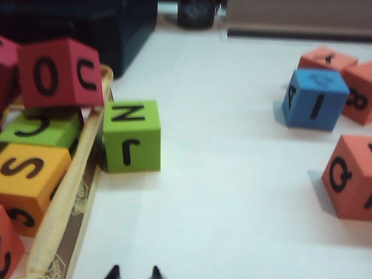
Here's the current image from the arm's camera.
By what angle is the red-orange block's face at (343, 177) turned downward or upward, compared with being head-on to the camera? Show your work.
Normal (right, down, forward): x=-1.00, y=-0.07, z=-0.03
Result: Upward by 7 deg
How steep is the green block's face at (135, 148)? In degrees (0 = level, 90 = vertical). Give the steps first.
Normal (right, down, forward): x=0.17, y=0.62, z=-0.77
Up: x=0.06, y=-0.79, z=-0.61
Result: 89 deg
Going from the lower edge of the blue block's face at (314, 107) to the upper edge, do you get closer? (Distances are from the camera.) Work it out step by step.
Normal (right, down, forward): x=-0.12, y=0.60, z=-0.79
Result: Yes
